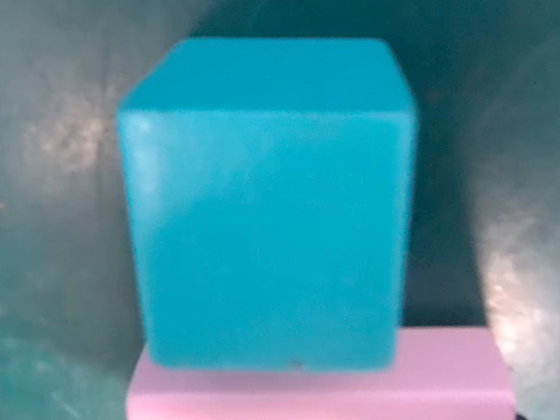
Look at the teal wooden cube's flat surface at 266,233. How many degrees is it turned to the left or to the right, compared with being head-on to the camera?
To the left by 6°.
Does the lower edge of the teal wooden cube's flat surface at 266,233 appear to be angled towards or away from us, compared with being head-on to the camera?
Away from us.
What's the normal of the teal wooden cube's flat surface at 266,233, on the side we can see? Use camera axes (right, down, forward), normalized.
[-0.07, 0.48, -0.88]
